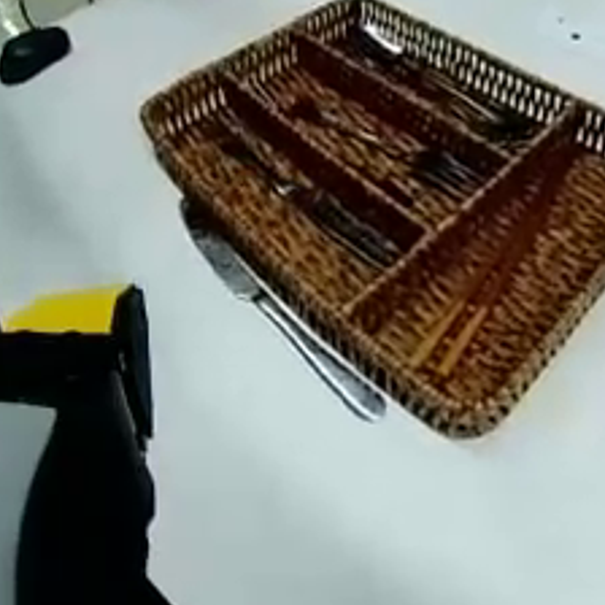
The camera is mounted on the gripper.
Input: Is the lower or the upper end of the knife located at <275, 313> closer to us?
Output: the lower end
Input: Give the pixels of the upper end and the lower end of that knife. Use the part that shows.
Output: <178, 203> and <382, 414>
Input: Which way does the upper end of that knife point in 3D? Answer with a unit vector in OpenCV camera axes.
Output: [-0.63, -0.62, 0.47]
